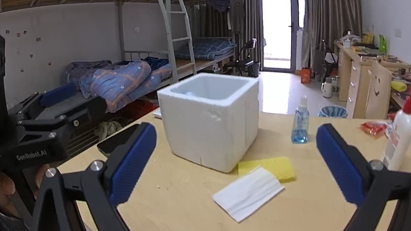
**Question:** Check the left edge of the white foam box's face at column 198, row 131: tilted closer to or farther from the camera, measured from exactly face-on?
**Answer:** Farther

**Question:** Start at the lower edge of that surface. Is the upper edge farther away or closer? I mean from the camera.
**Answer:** Closer

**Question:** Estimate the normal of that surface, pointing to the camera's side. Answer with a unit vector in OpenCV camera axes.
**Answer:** (-0.53, 0.42, -0.74)

